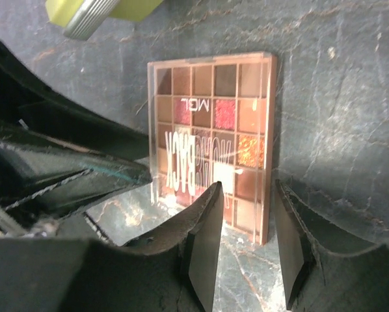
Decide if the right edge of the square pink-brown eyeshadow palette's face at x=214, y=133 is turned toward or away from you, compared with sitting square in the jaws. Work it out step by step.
Normal (right, down, forward): x=-0.75, y=0.11, z=-0.65
Line between the fingertips: x=0.98, y=0.00, z=-0.20
Result: toward
